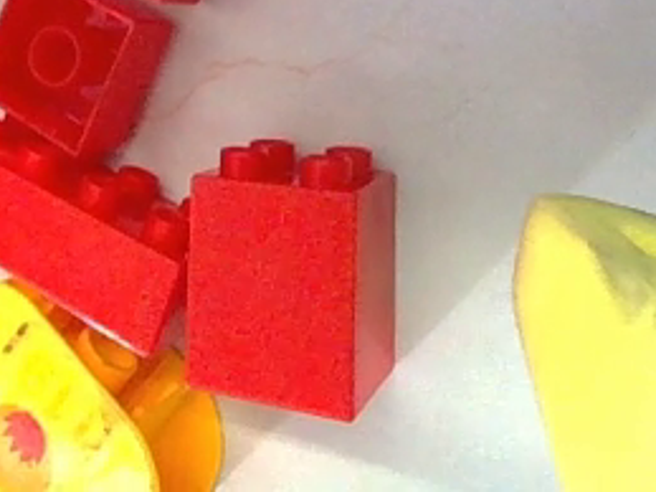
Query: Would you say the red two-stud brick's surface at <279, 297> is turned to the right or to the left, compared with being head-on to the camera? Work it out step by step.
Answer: Normal (right, down, forward): x=-0.26, y=0.18, z=-0.95
Result: To the left.
